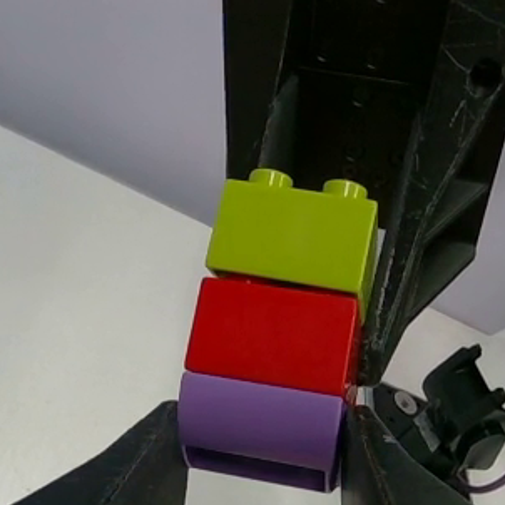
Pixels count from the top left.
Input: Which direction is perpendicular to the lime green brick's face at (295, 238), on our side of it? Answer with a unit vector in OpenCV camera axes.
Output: [-0.22, -0.33, -0.92]
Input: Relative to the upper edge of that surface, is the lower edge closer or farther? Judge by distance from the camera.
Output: closer
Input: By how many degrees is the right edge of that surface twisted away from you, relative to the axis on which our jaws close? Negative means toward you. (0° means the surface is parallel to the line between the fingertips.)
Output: -10
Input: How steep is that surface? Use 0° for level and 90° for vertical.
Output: 51 deg
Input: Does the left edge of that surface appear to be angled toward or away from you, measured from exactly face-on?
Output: away
